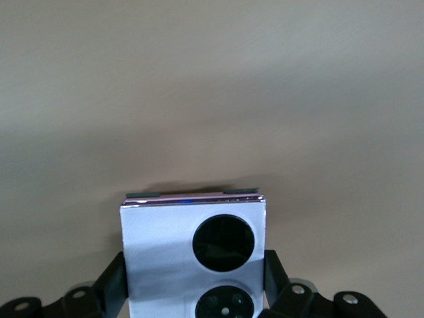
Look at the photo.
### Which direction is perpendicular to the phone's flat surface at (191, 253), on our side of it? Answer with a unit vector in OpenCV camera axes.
(0.02, 0.14, -0.99)

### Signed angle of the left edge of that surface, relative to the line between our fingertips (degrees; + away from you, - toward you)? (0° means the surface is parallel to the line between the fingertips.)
-2

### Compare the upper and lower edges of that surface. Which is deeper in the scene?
the lower edge

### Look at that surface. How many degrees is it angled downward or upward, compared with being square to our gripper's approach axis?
4 deg downward

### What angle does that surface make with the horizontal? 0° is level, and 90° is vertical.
11 deg

